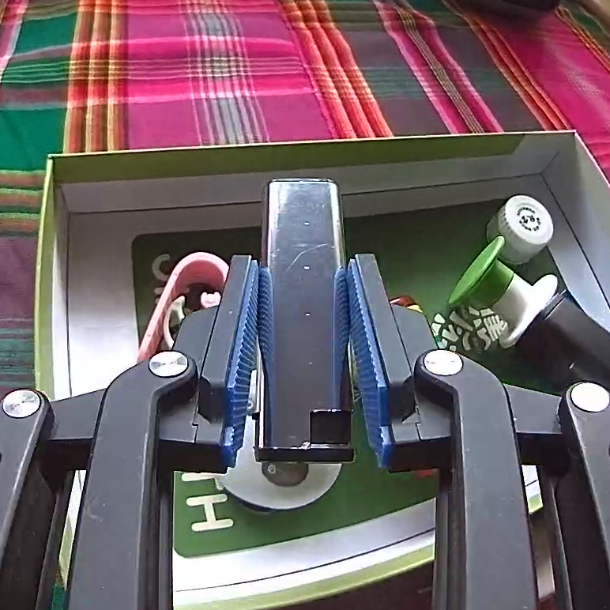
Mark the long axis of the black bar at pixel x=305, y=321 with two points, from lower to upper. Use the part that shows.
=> x=306, y=462 and x=303, y=178
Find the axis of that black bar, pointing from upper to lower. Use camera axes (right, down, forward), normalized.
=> (0.01, 0.90, -0.44)
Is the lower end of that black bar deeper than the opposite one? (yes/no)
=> No
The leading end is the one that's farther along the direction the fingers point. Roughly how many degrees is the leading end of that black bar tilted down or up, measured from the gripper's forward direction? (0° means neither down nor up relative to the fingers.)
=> Up by 30°
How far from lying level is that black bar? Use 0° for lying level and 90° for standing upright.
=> 2°
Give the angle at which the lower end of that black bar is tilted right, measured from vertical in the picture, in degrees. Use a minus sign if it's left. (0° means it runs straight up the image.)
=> 1
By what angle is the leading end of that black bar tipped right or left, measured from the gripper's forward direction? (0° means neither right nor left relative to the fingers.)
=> 0°
